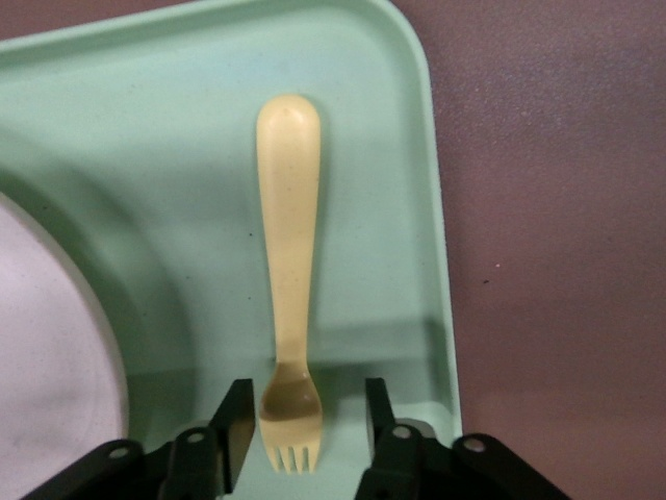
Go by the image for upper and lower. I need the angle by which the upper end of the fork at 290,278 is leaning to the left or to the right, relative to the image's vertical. To the left by 1 degree.
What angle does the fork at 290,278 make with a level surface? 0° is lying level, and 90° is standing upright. 2 degrees.
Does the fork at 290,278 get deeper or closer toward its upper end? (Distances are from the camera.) Closer.
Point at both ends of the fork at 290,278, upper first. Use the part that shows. 287,95 and 294,472
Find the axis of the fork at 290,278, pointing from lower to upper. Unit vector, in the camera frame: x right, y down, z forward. [0.01, -0.97, -0.23]
